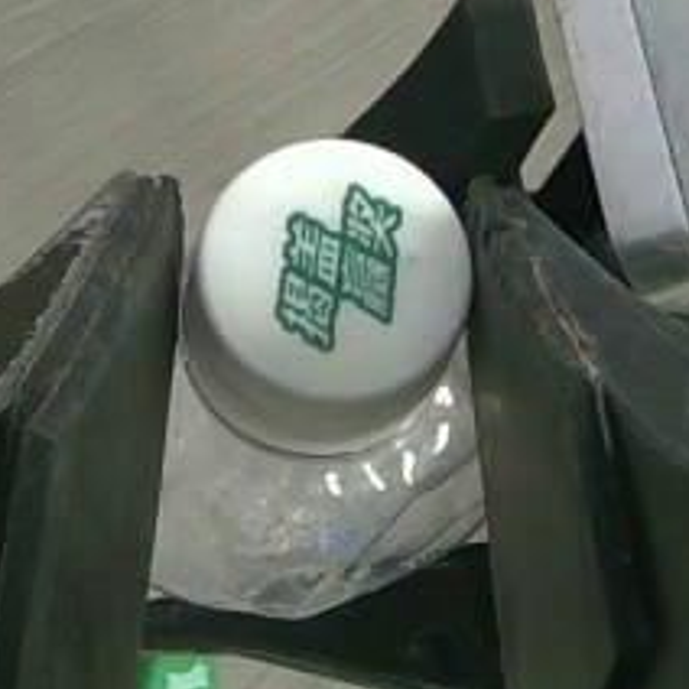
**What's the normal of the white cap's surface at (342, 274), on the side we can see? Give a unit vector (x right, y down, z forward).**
x=0.09, y=-0.18, z=-0.98

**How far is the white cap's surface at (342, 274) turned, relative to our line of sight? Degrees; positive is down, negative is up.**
-13

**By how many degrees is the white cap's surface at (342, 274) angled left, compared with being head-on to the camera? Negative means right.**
-5

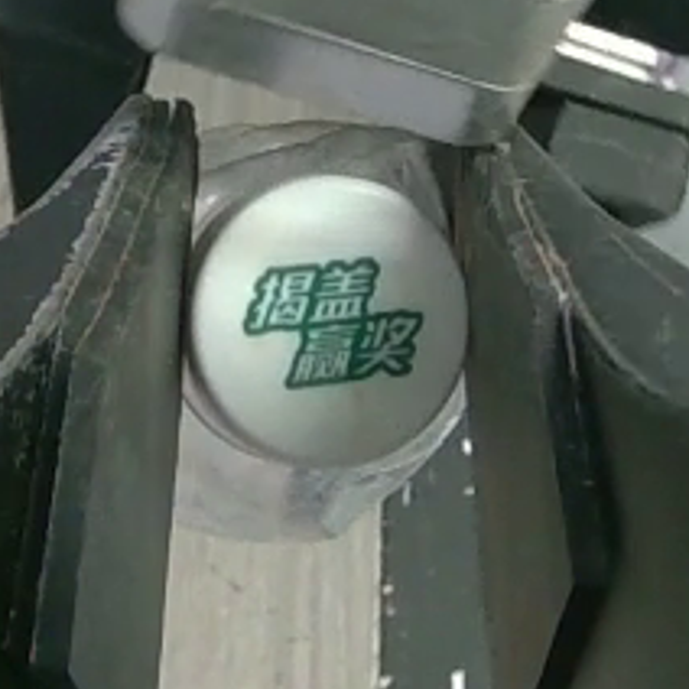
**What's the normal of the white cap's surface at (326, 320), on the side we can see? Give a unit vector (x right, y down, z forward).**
x=0.19, y=0.07, z=-0.98

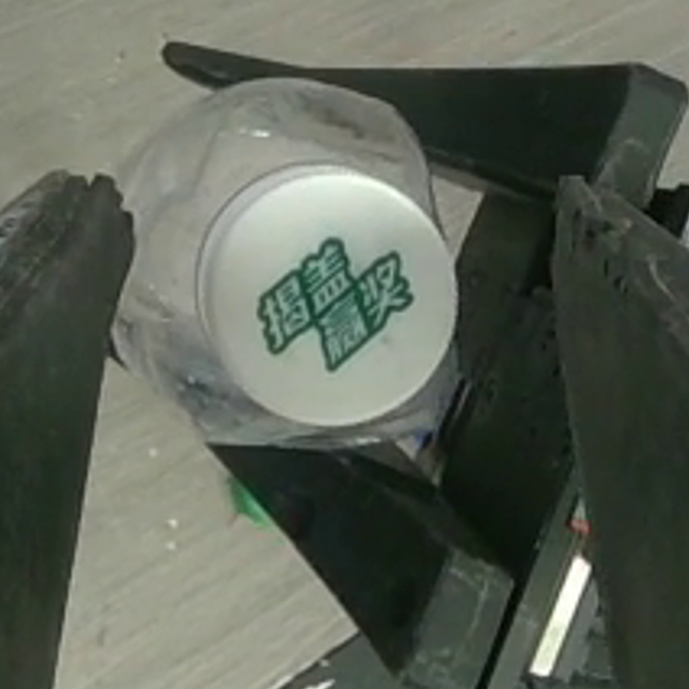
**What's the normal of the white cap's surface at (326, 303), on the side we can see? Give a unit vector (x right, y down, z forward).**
x=0.14, y=0.16, z=-0.98

